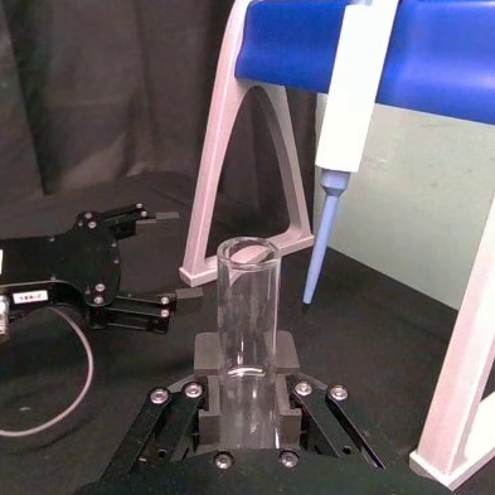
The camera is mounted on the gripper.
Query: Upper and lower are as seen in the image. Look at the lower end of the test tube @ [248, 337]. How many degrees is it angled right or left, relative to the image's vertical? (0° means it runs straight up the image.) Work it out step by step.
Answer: Ends: lower [248, 448]; upper [247, 237]
Result: 0°
